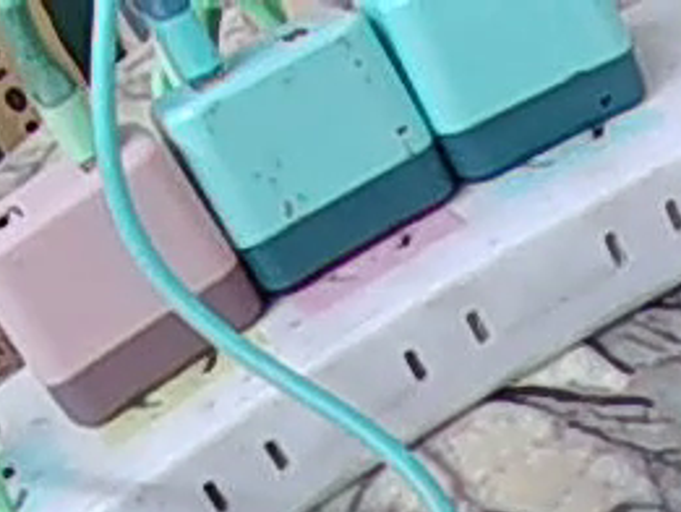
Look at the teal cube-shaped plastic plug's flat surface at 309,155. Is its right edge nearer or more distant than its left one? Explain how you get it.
Normal (right, down, forward): x=0.32, y=0.22, z=-0.92
Result: more distant
